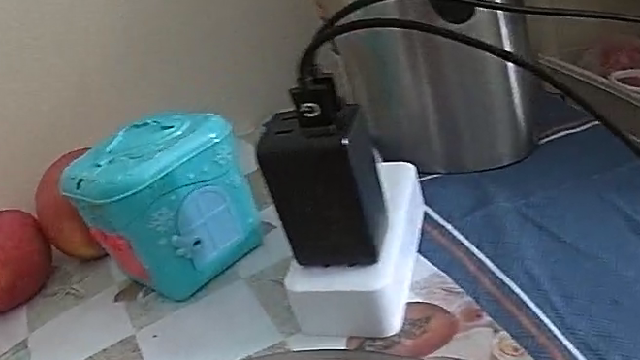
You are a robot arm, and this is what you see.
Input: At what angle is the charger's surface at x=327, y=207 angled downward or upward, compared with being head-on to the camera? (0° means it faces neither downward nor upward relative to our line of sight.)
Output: 35 degrees down
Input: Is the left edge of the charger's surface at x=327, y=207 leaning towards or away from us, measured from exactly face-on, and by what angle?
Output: 11 degrees away
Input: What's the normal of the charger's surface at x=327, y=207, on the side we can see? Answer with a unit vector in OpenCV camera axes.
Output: (-0.16, 0.53, -0.83)
